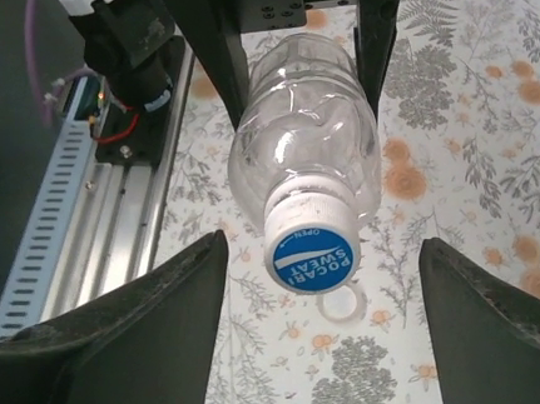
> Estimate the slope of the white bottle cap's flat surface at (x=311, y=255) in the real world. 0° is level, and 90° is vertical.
64°.
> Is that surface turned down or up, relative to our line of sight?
Down.
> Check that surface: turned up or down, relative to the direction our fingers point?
Up.
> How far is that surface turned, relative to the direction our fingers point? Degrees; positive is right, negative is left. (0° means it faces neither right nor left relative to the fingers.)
4
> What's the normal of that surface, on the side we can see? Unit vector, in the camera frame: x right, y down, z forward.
[-0.04, 0.56, -0.83]
